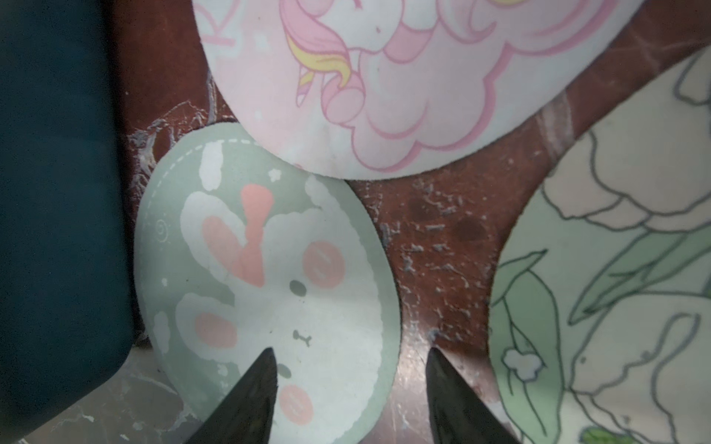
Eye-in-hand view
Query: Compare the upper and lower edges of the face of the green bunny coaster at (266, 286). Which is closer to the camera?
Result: Upper.
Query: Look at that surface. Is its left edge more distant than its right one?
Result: Yes.
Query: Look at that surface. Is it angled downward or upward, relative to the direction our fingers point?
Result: Up.
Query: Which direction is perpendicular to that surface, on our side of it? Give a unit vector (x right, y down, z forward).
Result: x=-0.32, y=0.15, z=-0.94
